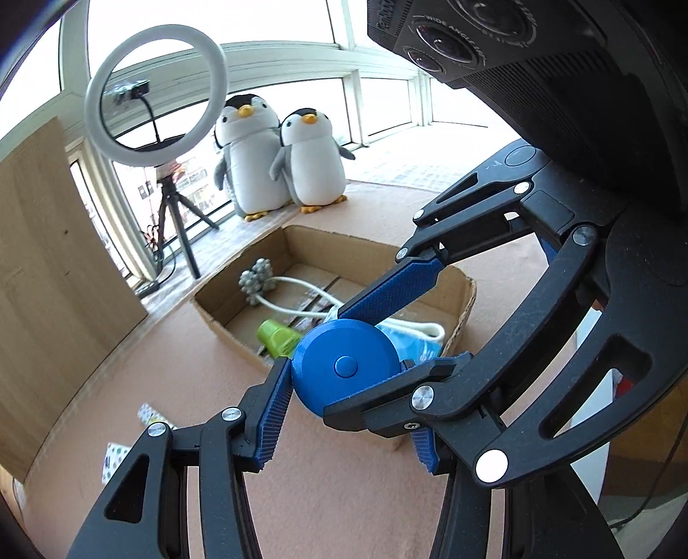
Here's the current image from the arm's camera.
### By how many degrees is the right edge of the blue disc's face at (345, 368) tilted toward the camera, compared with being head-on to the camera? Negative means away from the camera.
0

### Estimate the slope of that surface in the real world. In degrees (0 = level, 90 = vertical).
20°.

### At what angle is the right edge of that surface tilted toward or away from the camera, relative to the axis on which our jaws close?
Toward by 1°.

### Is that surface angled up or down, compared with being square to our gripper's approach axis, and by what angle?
Up by 45°.

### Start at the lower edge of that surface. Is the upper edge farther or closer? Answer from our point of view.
Farther.

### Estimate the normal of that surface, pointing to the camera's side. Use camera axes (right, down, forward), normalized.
[-0.01, -0.53, -0.85]

